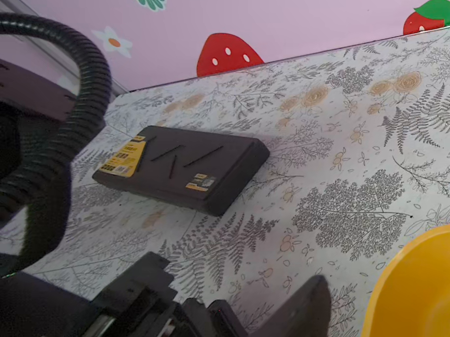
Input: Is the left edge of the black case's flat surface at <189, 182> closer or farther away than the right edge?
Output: farther away
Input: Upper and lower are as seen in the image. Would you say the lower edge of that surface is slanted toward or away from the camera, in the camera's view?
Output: toward the camera
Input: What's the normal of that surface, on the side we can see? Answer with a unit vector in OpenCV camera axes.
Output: (-0.62, -0.60, -0.50)
